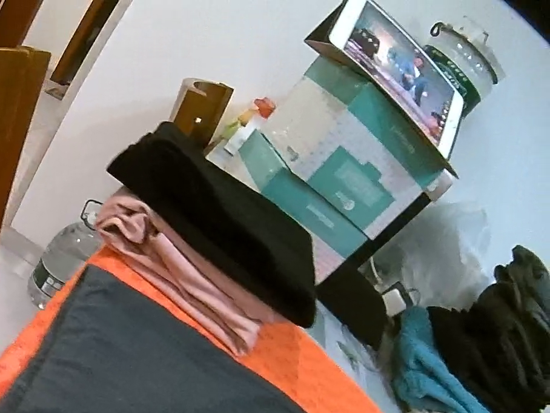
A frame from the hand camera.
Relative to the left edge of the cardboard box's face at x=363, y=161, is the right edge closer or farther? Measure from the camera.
farther
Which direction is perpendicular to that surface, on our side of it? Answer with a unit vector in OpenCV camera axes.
x=0.25, y=0.51, z=-0.82
